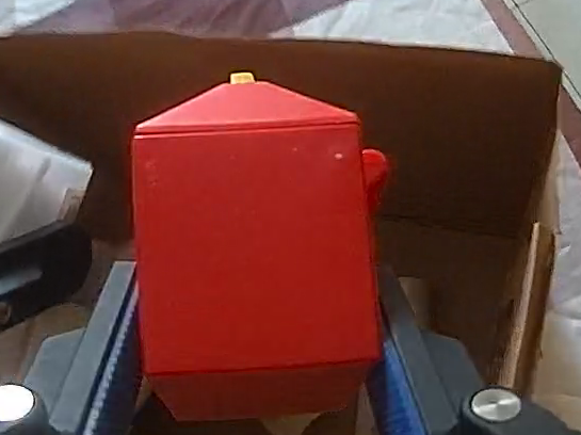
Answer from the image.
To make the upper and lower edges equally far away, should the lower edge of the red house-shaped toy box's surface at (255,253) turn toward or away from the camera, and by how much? turn it away from the camera by 8°
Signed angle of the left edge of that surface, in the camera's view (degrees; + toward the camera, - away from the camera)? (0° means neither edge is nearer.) 0
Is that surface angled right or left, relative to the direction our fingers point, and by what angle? left by 1°
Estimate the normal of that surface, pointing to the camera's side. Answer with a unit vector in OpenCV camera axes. x=0.04, y=-0.19, z=-0.98
